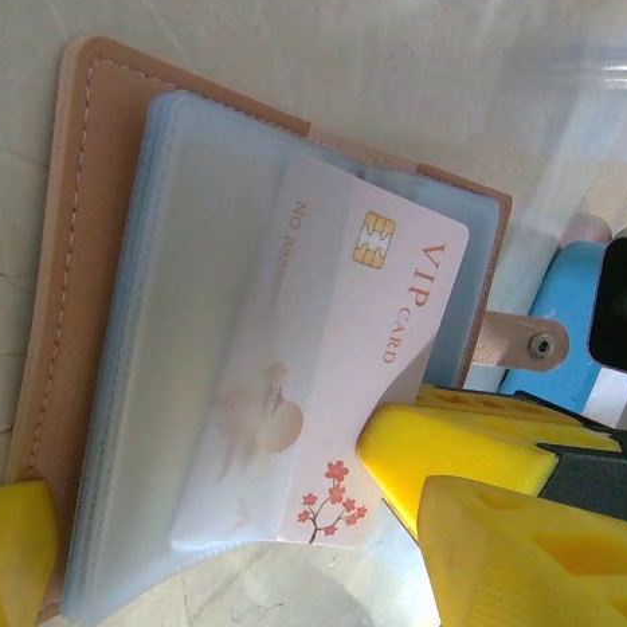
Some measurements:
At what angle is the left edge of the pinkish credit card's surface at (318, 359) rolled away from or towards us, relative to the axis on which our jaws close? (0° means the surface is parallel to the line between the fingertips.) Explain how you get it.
Normal (right, down, forward): x=0.62, y=0.31, z=-0.72
Line between the fingertips: x=0.99, y=-0.01, z=0.16
Result: towards by 30°
